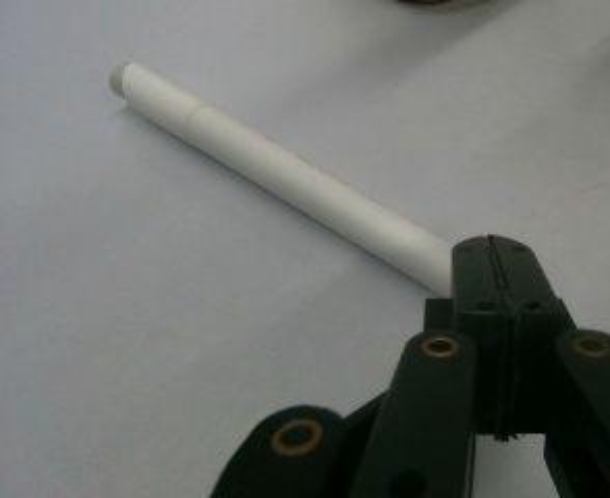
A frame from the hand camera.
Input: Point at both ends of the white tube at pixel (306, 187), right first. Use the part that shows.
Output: (457, 279) and (113, 70)
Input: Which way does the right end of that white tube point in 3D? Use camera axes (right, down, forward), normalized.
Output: [0.79, 0.51, -0.35]
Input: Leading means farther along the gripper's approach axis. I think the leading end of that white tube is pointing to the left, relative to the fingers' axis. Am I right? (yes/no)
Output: Yes
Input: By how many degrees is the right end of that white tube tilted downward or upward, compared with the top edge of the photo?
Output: 31 degrees down
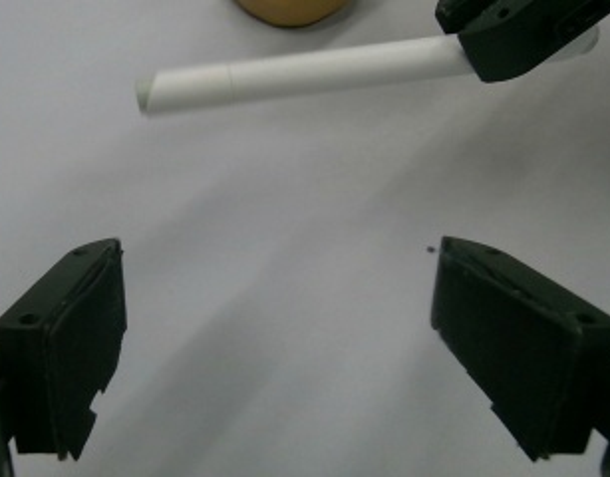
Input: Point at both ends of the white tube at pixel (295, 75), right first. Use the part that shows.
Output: (474, 52) and (137, 96)
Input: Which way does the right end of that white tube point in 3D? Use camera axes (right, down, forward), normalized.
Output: [0.96, -0.16, 0.24]
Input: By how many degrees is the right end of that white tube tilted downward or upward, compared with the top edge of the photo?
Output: 7 degrees up
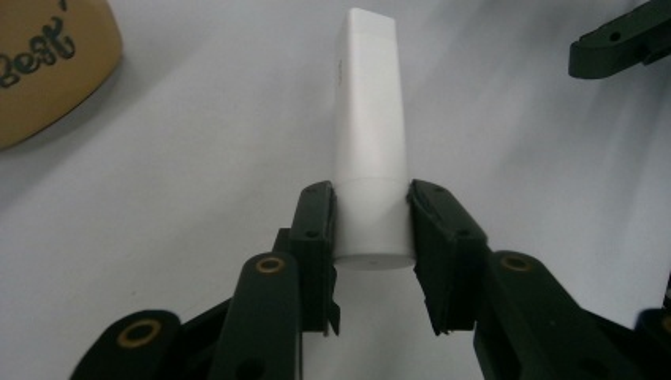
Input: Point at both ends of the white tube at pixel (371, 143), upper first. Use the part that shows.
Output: (365, 7) and (376, 268)
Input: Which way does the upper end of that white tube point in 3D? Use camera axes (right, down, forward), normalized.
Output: [0.00, -0.93, 0.38]
